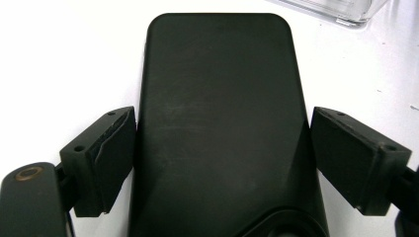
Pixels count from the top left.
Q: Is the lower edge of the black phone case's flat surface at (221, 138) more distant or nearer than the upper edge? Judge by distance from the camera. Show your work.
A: Normal (right, down, forward): [0.03, -0.29, -0.96]
Result: Nearer.
